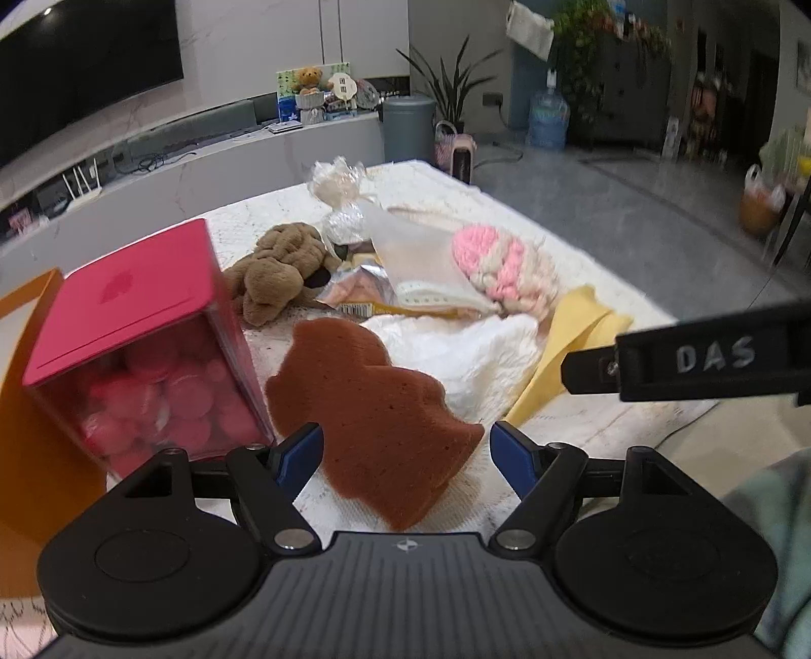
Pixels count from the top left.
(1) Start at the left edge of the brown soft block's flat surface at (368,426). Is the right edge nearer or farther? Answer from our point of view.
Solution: Nearer.
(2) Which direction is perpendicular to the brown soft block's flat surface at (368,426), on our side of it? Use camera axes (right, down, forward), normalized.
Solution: (-0.44, -0.15, -0.88)
